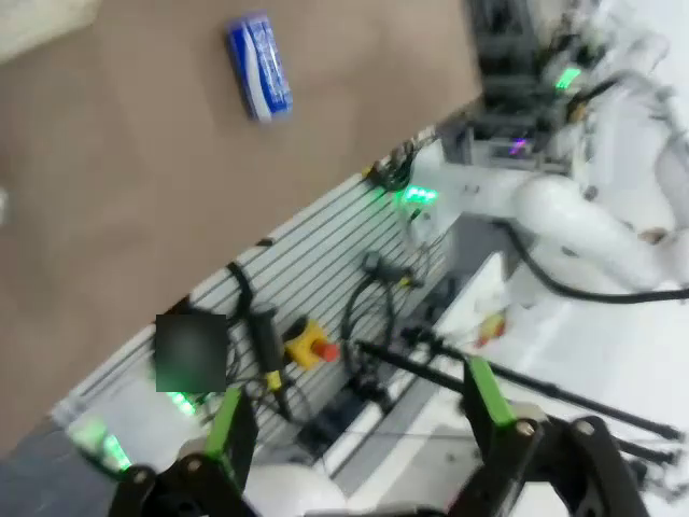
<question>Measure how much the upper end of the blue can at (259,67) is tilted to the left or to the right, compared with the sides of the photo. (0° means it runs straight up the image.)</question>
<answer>17 degrees to the left</answer>
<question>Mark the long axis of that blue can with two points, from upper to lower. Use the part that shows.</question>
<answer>(243,16) and (276,119)</answer>
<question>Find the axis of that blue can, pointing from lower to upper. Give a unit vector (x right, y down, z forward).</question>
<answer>[-0.25, -0.82, -0.51]</answer>
